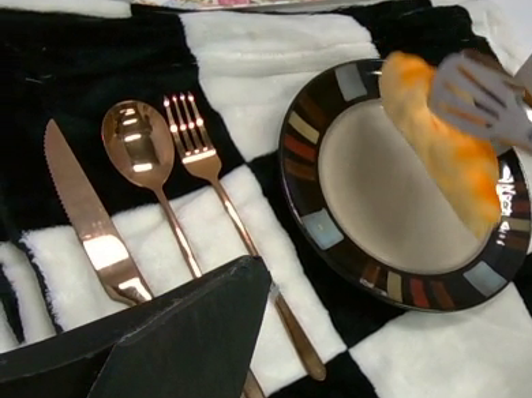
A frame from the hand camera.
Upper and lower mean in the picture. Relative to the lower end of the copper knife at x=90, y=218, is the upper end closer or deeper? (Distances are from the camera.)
deeper
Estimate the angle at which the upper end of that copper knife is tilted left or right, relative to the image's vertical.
27° left
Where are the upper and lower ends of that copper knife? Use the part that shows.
x=41, y=123 and x=135, y=306
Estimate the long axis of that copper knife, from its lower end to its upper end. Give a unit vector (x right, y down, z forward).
(-0.46, -0.83, 0.31)
